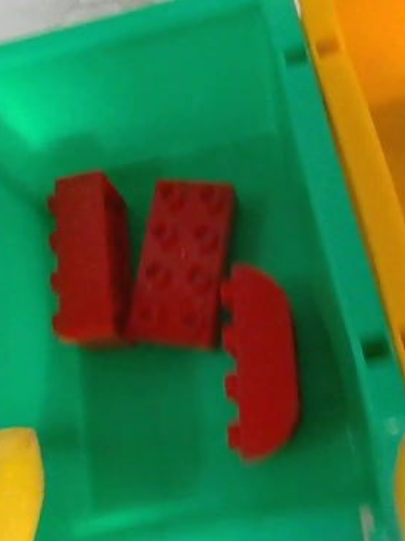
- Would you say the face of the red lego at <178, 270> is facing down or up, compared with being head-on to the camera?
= up
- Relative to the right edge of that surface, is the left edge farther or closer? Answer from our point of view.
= farther
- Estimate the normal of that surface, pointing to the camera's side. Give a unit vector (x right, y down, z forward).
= [-0.12, -0.28, -0.95]
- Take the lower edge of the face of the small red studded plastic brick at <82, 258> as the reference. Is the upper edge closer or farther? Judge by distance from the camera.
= farther
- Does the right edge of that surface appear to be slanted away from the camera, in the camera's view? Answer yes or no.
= no
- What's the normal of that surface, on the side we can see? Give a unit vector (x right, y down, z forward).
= [-0.21, -0.26, -0.94]
